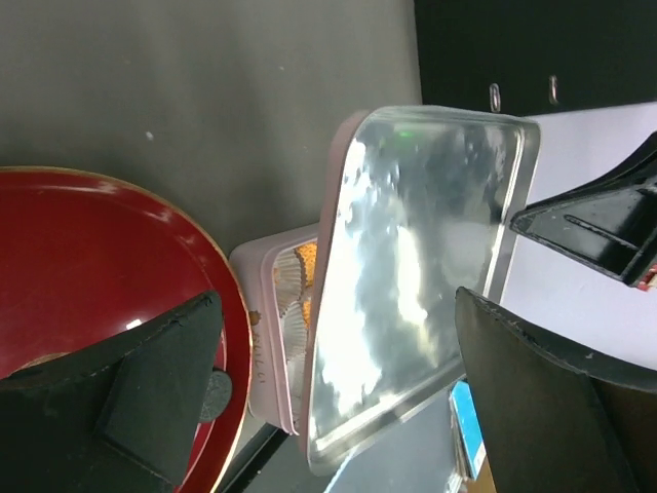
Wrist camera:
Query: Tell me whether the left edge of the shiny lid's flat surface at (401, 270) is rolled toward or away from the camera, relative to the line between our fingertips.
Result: toward
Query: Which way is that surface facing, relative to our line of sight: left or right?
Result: right
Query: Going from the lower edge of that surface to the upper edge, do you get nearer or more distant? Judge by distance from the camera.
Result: nearer
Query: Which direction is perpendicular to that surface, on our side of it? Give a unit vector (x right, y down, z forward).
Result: x=0.66, y=0.31, z=-0.69
